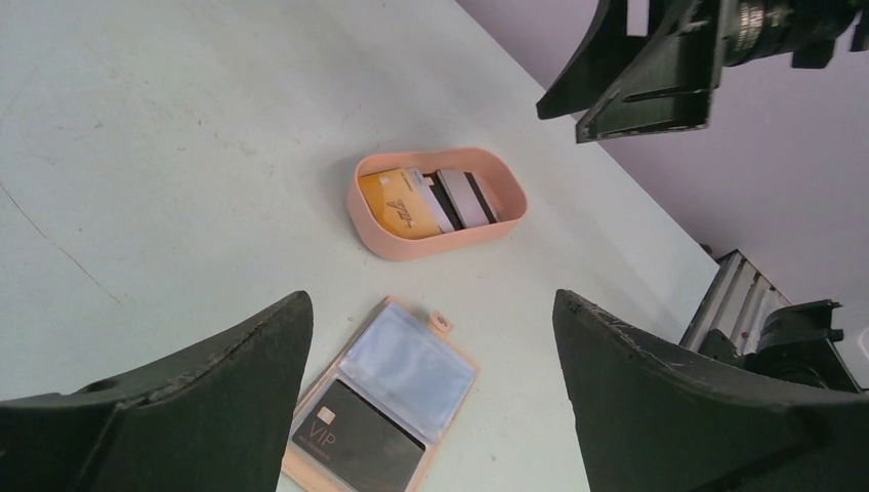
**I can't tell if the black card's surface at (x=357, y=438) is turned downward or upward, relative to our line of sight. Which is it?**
upward

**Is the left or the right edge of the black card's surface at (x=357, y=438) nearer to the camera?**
the left edge

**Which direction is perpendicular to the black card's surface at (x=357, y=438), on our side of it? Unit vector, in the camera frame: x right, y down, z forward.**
[0.43, -0.53, -0.73]

